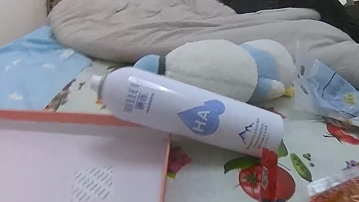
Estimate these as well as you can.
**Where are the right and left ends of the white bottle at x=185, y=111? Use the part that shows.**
x=281, y=141 and x=90, y=81

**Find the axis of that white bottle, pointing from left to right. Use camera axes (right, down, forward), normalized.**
[0.95, 0.30, 0.01]

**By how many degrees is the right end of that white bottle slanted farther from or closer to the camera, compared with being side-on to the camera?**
Farther from the camera by 3 deg.

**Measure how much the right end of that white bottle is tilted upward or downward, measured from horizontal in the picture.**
Downward by 17 deg.

